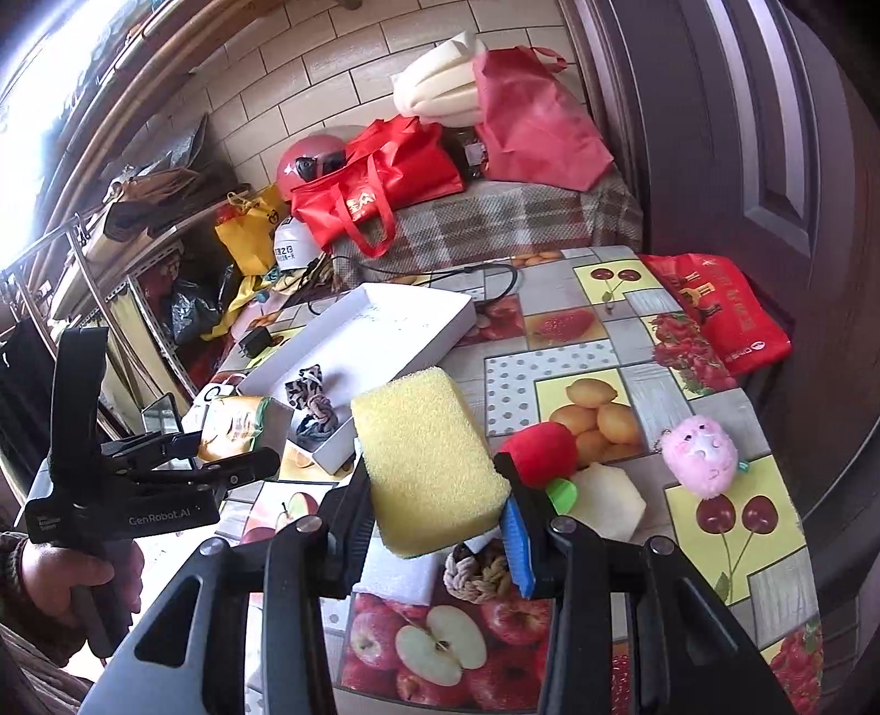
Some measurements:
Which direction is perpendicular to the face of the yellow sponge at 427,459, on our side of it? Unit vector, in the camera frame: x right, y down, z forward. (-0.13, -0.66, -0.74)
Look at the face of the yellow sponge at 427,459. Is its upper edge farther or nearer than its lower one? farther
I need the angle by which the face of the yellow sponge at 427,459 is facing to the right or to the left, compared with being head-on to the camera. 10° to the left
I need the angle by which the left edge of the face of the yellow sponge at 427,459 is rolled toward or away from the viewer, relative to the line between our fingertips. 8° away from the viewer
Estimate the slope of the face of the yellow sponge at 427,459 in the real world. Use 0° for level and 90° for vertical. 13°
